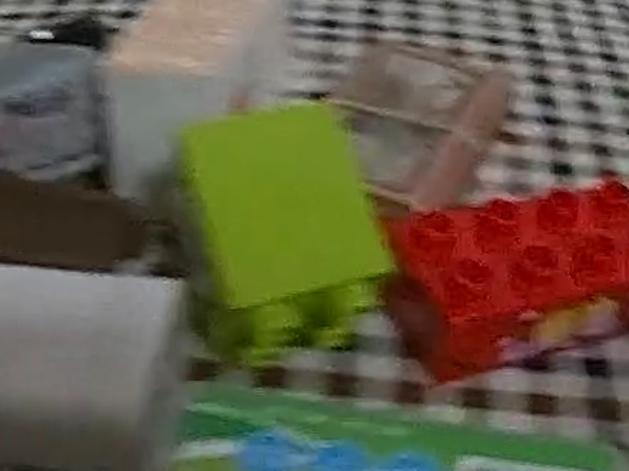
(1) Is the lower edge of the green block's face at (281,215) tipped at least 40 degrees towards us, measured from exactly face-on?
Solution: no
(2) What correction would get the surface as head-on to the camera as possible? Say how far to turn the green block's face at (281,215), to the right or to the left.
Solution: turn it left by 7 degrees
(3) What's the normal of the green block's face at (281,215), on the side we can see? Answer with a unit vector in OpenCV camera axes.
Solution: (0.15, -0.40, -0.91)
